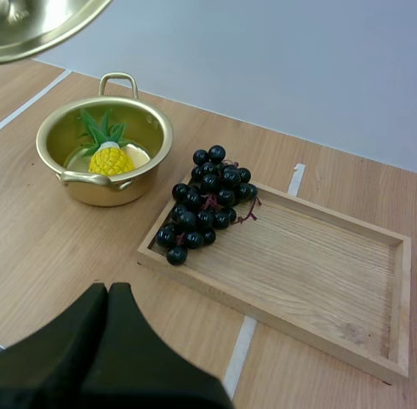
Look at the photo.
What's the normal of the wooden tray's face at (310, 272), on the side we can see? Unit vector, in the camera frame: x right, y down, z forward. [0.13, -0.64, -0.76]
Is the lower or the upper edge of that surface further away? the upper edge
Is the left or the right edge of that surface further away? the right edge
